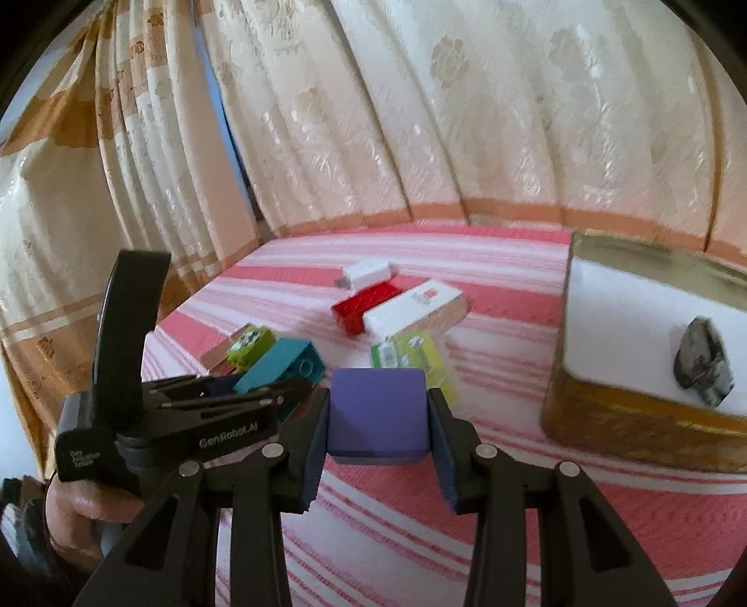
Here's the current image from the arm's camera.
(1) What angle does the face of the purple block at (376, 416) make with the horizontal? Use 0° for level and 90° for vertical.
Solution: 22°.
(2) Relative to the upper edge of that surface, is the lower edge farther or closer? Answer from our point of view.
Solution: Closer.
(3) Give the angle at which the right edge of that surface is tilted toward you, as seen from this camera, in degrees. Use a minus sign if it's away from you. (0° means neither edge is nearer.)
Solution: 2
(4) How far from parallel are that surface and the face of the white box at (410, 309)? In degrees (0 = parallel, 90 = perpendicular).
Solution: 21°.
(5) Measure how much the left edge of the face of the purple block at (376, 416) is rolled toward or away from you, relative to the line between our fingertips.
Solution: Away by 2°.
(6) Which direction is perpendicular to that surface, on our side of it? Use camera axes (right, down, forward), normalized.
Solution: (-0.04, -0.63, -0.78)
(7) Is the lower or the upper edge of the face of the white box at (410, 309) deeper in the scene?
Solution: Upper.
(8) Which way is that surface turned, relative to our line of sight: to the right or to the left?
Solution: Left.
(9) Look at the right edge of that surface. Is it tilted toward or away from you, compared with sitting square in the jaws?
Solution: Toward.
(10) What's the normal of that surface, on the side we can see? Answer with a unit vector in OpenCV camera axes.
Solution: (-0.26, -0.81, -0.53)
